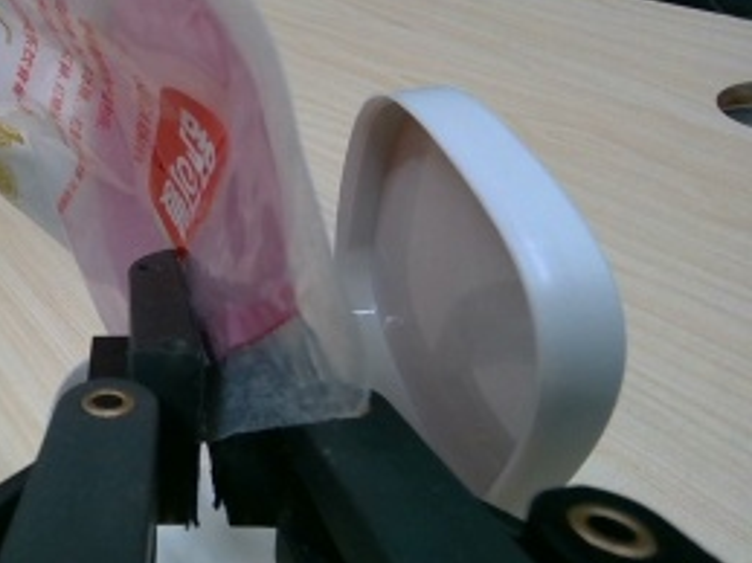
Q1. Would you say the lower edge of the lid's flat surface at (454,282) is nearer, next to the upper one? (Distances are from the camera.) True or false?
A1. False

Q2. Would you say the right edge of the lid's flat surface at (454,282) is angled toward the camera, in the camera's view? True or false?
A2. True

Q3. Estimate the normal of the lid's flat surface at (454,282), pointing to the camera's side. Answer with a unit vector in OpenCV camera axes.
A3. x=-0.93, y=0.18, z=-0.33

